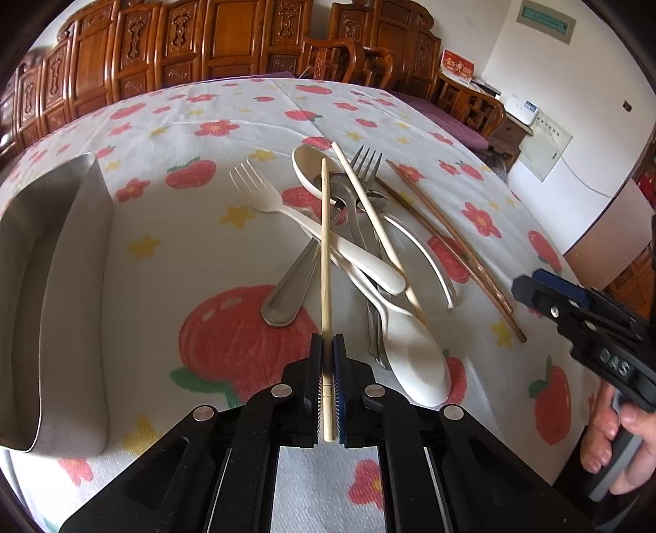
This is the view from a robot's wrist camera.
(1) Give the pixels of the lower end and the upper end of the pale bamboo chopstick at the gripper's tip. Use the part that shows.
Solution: (328, 441) and (325, 158)
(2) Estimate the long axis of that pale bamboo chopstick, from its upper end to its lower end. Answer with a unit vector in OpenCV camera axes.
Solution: [0.01, 0.84, -0.54]
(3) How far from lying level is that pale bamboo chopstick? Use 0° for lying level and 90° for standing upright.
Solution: 4 degrees
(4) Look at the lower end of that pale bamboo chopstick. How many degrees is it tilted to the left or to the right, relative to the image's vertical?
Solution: 1 degree to the right
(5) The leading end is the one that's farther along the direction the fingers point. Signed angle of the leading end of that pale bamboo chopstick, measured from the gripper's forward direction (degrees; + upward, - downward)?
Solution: 45
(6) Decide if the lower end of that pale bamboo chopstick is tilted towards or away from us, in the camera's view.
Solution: towards us
